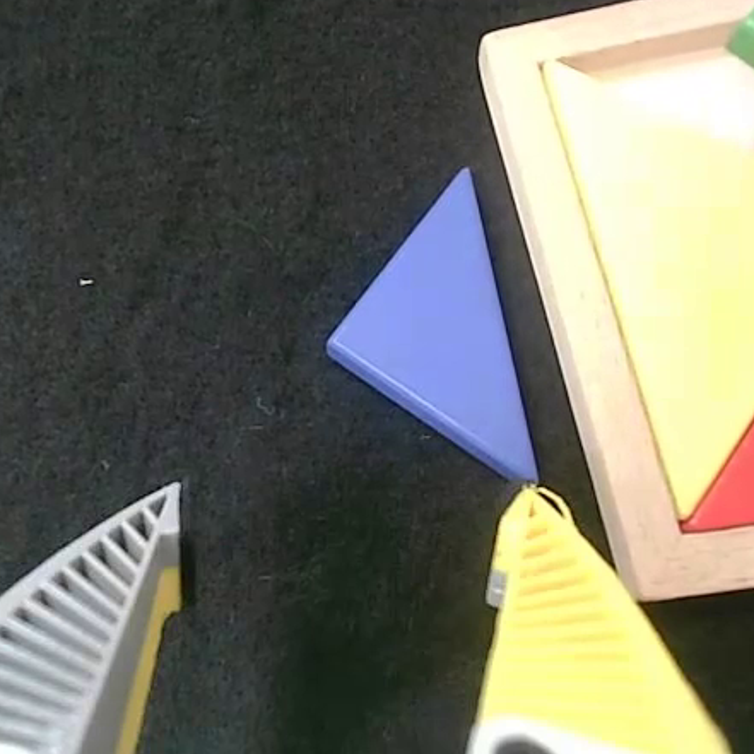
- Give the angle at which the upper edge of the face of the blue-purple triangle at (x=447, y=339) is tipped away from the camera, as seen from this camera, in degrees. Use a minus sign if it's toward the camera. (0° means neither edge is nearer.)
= 21
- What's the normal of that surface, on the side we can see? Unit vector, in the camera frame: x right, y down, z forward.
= [0.03, -0.31, -0.95]
